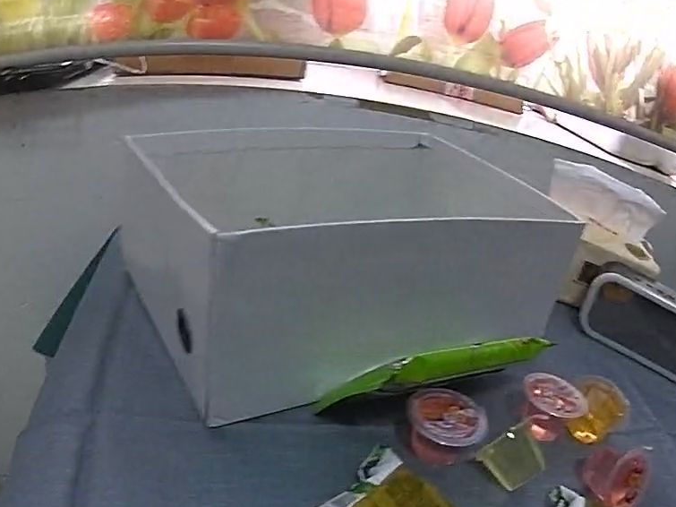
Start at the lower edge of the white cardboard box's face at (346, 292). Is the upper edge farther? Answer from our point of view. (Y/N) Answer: N
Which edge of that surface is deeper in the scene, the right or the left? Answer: Right
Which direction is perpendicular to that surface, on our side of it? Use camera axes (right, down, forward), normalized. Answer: (0.50, 0.44, -0.75)
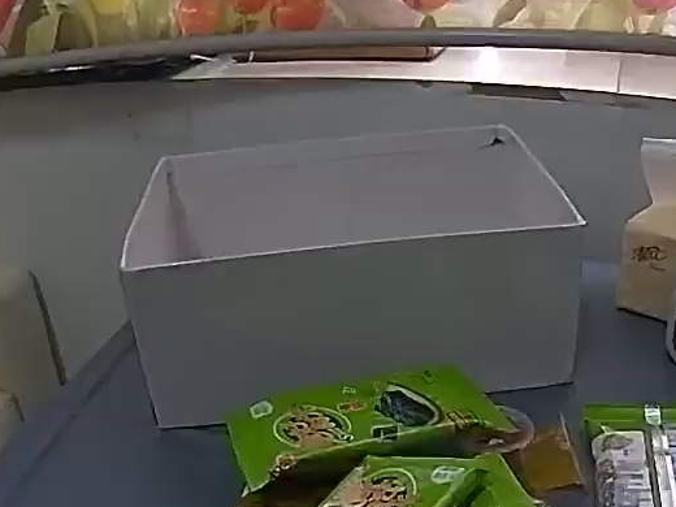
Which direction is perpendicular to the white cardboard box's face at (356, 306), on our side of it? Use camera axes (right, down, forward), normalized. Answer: (0.07, 0.42, -0.90)
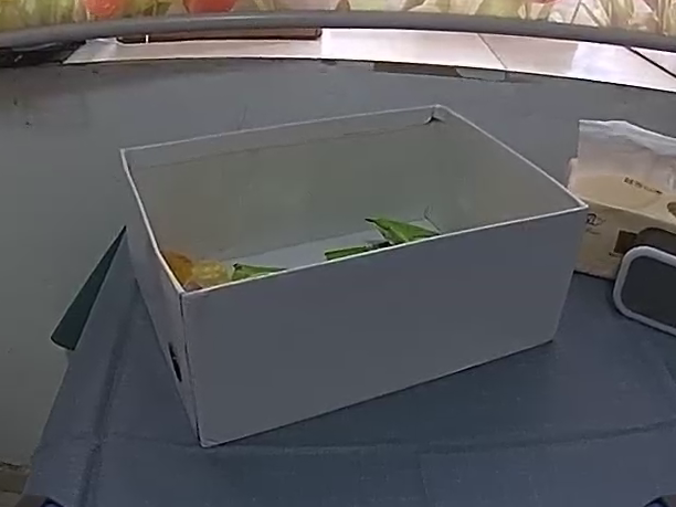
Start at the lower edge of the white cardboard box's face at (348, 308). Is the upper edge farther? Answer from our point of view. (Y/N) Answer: N
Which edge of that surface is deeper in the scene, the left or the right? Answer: Right
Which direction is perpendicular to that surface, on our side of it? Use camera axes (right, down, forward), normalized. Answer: (0.42, 0.50, -0.76)
